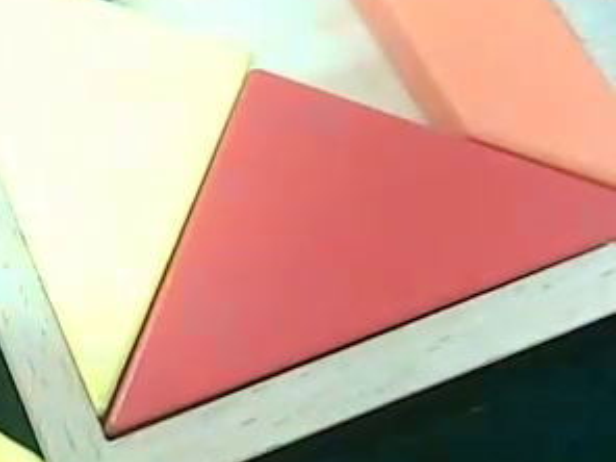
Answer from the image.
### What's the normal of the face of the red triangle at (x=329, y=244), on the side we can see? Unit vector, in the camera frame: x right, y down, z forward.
(0.29, -0.31, -0.91)

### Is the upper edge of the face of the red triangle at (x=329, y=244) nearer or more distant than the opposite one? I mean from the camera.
More distant.

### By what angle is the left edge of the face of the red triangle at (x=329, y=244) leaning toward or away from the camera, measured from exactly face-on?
19 degrees toward.

